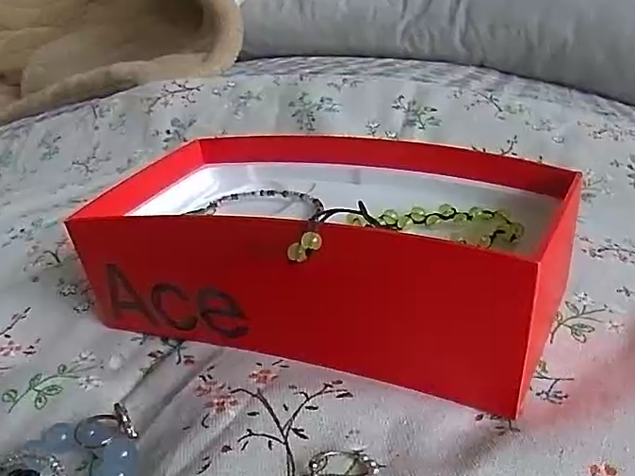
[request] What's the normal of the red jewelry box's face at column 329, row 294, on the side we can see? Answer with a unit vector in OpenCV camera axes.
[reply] [-0.46, 0.44, -0.77]
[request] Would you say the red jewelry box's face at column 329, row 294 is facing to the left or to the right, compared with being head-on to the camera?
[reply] left
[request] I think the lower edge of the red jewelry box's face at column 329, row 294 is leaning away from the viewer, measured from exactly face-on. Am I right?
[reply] yes
